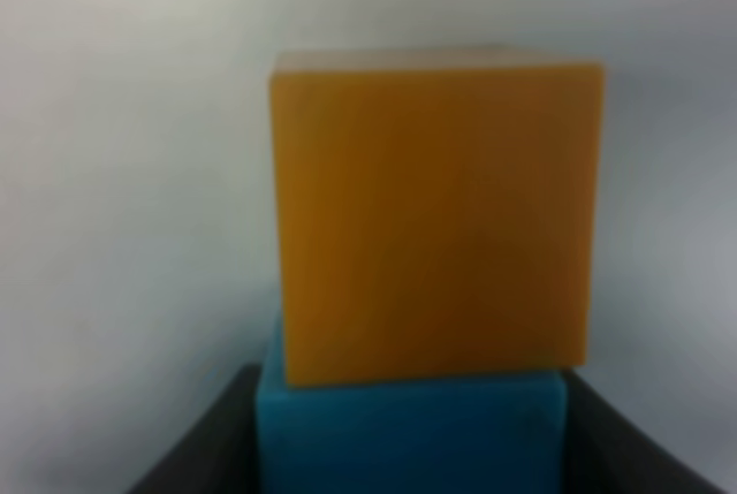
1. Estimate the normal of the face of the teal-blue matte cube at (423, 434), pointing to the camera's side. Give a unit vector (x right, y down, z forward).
(0.08, 0.35, -0.94)
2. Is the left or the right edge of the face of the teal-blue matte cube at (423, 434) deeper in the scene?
Right
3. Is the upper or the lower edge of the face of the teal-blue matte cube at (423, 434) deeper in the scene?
Lower
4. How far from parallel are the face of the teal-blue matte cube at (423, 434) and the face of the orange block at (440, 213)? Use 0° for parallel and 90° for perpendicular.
1 degree
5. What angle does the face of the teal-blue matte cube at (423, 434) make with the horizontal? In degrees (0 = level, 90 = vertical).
4 degrees
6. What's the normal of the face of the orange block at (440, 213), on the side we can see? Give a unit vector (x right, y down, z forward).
(0.09, 0.36, -0.93)
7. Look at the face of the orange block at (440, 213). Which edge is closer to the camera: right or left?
Left
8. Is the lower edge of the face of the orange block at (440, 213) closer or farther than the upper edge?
Farther
